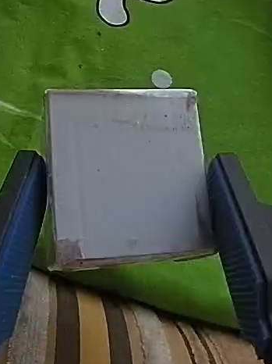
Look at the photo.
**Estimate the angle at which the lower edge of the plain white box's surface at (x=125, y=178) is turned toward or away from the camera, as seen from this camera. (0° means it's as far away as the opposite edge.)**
toward by 17 deg

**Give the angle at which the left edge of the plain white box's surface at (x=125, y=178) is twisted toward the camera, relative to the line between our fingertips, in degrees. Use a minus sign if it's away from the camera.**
11

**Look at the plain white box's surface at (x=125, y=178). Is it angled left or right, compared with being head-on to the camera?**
right

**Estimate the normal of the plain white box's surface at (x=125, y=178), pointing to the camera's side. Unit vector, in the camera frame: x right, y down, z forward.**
x=0.22, y=-0.28, z=-0.93

